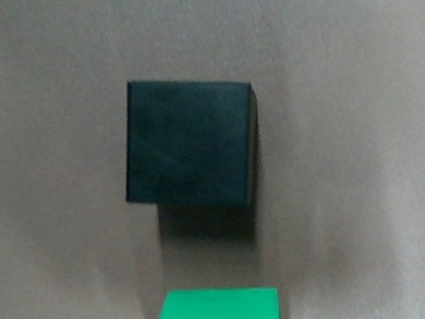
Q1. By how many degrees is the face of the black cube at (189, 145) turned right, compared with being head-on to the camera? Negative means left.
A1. -10

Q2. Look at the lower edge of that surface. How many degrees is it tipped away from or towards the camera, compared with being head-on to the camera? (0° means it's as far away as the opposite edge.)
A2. towards by 3°

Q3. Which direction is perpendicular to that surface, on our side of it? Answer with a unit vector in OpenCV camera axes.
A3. (-0.12, -0.02, -0.99)

